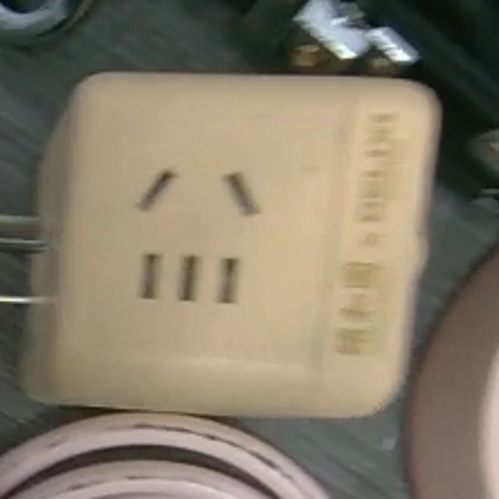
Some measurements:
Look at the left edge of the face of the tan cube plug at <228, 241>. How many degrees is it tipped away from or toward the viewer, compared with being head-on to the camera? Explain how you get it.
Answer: Normal (right, down, forward): [0.29, -0.16, -0.95]
Result: 16 deg toward
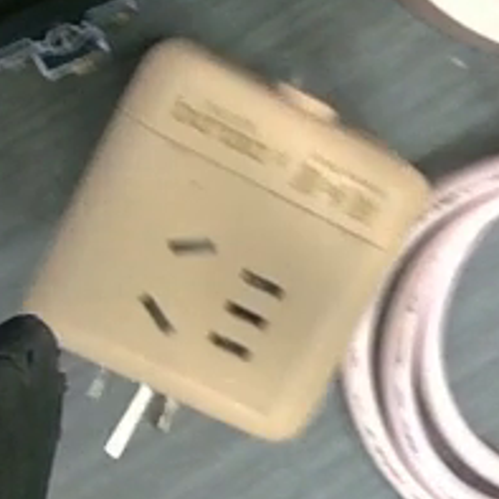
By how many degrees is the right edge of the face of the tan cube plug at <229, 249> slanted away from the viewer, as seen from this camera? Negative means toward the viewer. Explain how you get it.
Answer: Normal (right, down, forward): [0.02, 0.23, -0.97]
Result: 0
